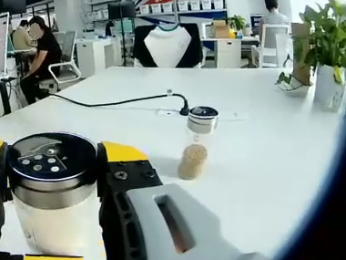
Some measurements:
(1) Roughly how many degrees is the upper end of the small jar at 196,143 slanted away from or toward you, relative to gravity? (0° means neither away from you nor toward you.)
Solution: Away by 1°.
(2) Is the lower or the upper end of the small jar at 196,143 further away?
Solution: Lower.
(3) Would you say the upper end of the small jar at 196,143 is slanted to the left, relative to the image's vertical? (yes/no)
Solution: No.
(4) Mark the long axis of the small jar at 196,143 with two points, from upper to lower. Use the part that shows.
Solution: 201,106 and 187,179
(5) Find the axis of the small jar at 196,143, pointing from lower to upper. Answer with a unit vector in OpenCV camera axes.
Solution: [0.04, -0.88, -0.48]
